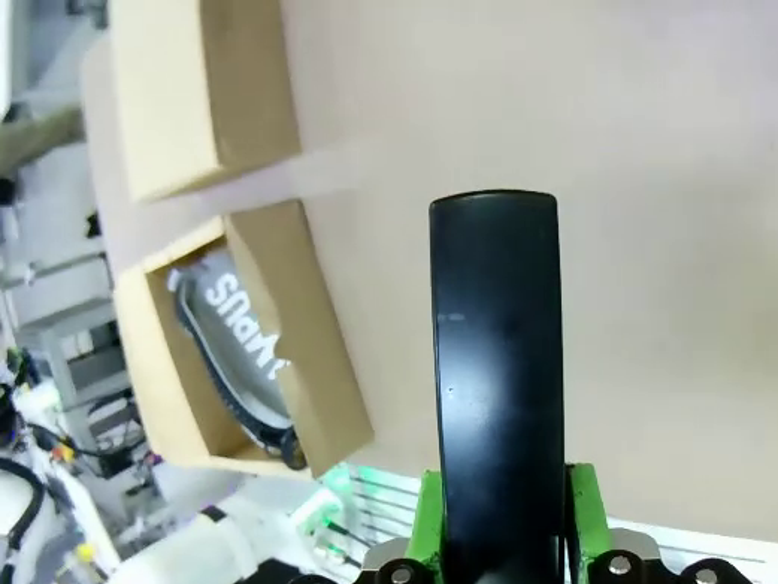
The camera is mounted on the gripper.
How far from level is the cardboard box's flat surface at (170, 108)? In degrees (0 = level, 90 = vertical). 0°
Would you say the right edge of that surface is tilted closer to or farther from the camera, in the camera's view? closer
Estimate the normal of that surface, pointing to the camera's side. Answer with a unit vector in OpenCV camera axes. [-0.62, 0.26, -0.74]
